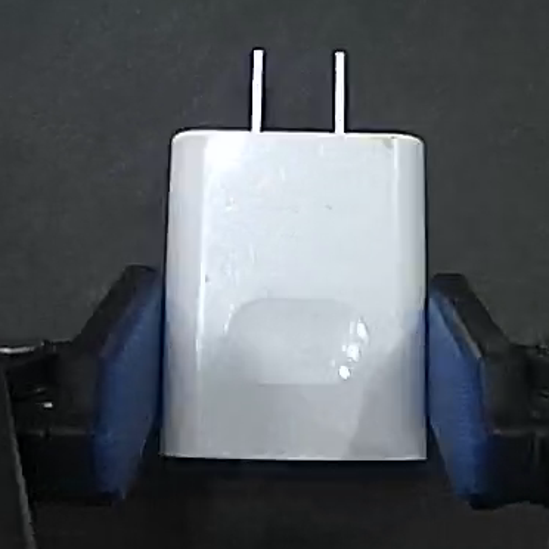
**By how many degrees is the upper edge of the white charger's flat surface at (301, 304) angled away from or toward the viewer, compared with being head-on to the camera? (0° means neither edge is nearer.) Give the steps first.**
Normal (right, down, forward): [0.02, -0.16, -0.99]
Result: away from the viewer by 8 degrees

